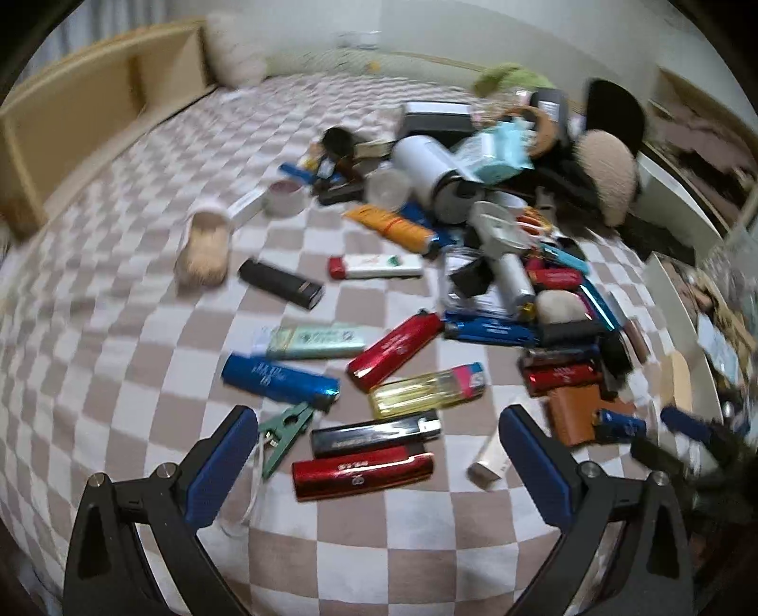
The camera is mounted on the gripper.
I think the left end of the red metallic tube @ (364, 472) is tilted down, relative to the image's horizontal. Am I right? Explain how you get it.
Ends: left (293, 483); right (433, 455)
Result: Yes
